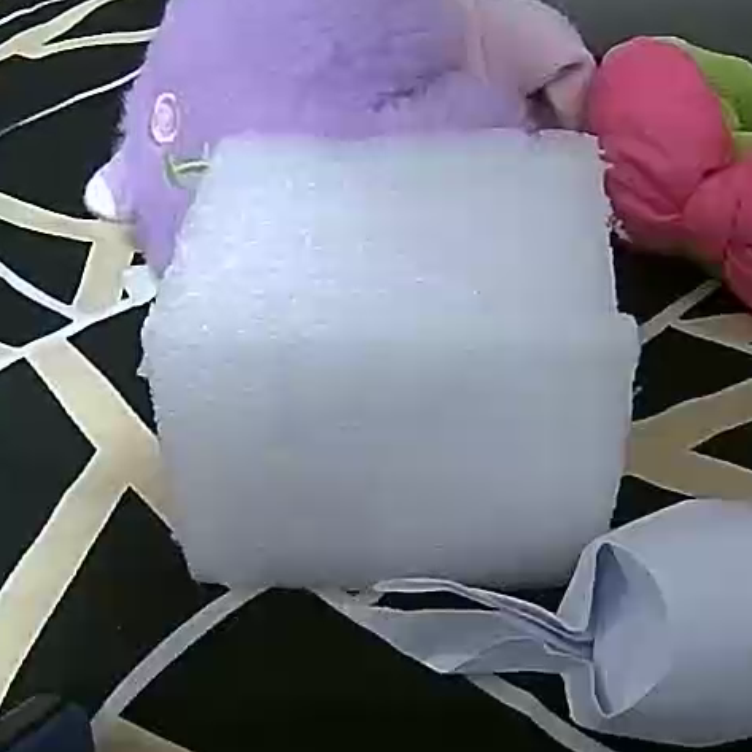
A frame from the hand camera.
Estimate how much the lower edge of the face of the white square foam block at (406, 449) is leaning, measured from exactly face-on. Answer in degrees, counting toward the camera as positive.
-38
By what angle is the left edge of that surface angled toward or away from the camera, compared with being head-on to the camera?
Away by 3 degrees
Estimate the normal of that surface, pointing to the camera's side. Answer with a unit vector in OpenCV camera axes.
(-0.06, 0.57, -0.82)
